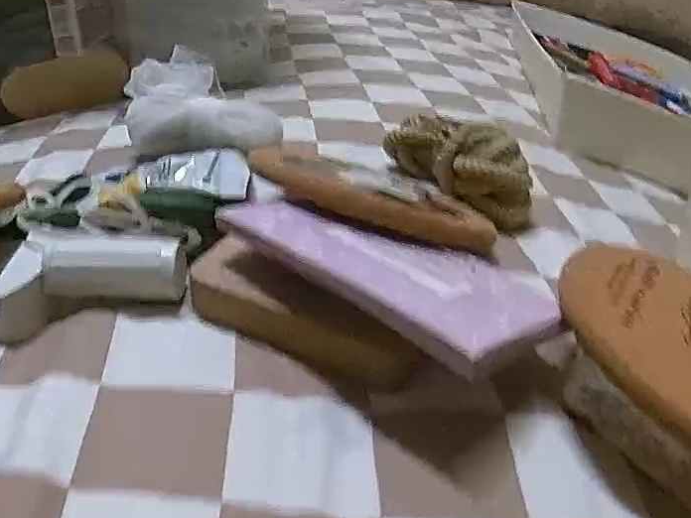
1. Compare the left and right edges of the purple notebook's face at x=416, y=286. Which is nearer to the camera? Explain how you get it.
Normal (right, down, forward): [0.17, -0.92, -0.35]
Result: left
